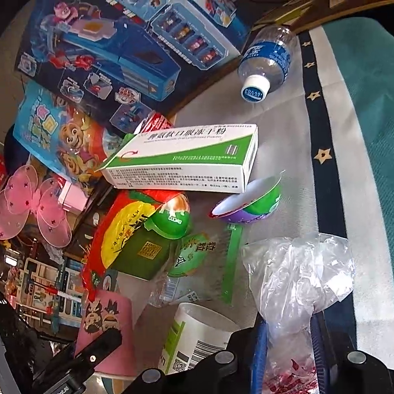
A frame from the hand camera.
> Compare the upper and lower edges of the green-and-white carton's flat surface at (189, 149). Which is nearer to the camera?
the lower edge
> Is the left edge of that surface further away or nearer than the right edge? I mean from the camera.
further away
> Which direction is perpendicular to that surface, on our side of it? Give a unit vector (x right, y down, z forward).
x=-0.22, y=-0.72, z=-0.66
